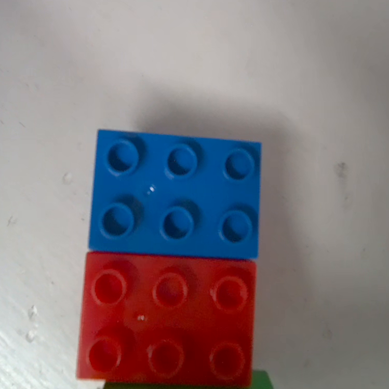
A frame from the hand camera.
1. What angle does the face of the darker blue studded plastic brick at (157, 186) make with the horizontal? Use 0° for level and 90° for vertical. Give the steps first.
Normal (right, down, forward): (0.08, -0.09, -0.99)
Up: (0.11, 0.10, -0.99)
Result: 11°
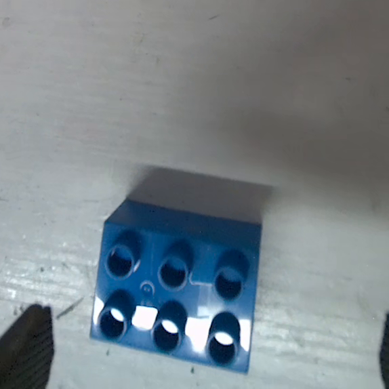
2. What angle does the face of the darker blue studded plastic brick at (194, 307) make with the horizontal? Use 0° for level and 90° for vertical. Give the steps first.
Normal (right, down, forward): (-0.18, 0.30, -0.94)
Up: (-0.18, 0.43, -0.88)
Result: 8°
